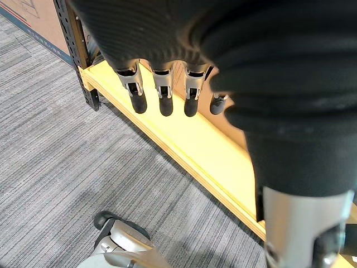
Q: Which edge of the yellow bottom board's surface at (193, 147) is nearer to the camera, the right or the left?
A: left
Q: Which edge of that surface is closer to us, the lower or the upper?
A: lower
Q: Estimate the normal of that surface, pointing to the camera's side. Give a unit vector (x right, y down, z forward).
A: [0.24, -0.37, -0.90]
